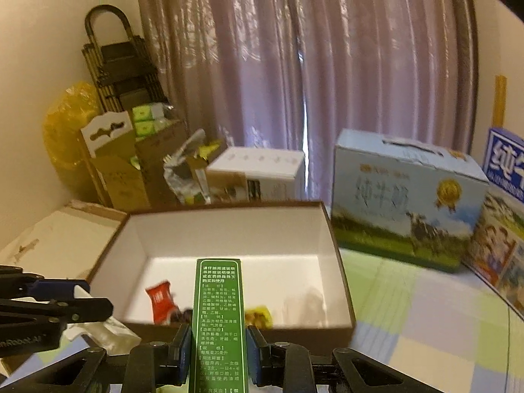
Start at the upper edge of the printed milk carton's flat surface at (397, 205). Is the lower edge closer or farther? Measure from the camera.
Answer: farther
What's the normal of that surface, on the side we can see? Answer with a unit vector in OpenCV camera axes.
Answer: (-0.36, 0.48, -0.80)
